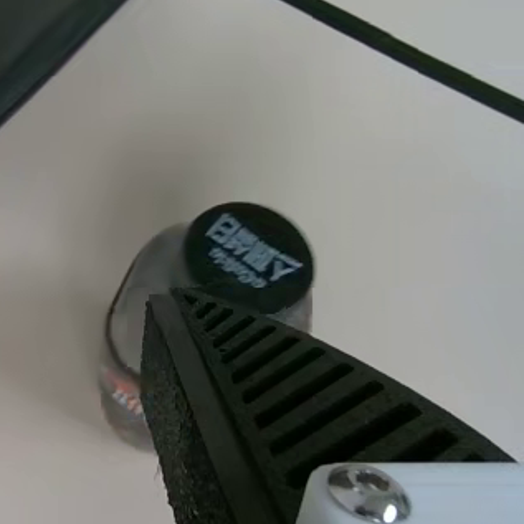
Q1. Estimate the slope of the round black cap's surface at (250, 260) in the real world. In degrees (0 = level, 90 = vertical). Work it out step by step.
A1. Normal (right, down, forward): (0.21, -0.43, -0.88)
Up: (0.29, -0.41, -0.87)
Result: 5 degrees

